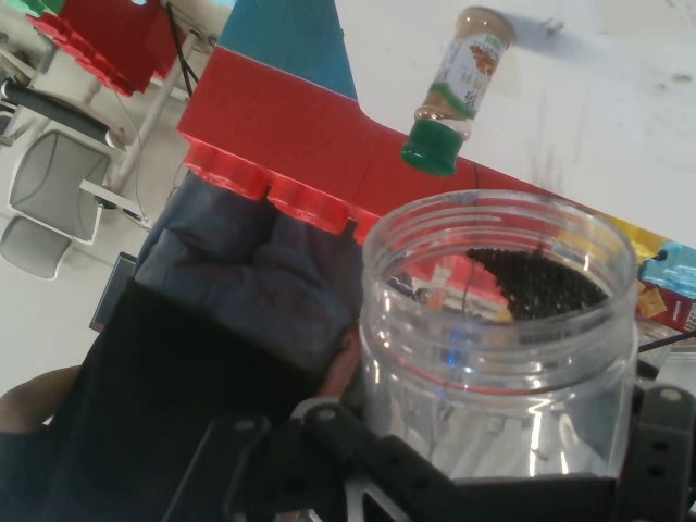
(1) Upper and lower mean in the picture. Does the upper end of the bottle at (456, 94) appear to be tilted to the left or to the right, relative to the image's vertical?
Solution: To the right.
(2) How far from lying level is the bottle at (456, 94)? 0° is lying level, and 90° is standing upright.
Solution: 87 deg.
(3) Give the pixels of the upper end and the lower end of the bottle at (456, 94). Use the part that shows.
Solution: (492, 11) and (423, 170)
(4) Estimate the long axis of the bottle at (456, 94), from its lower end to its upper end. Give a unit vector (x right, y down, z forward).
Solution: [0.40, -0.92, 0.05]
